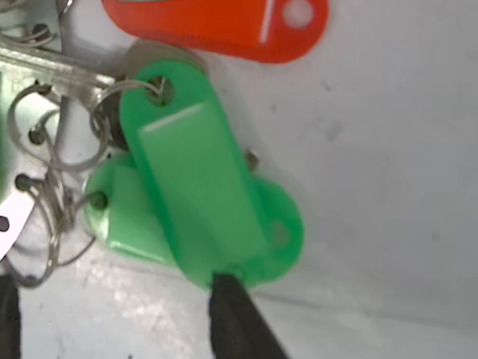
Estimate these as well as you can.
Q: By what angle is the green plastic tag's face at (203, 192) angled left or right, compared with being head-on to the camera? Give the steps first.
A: Normal (right, down, forward): x=0.10, y=0.33, z=-0.94
Result: 2° right
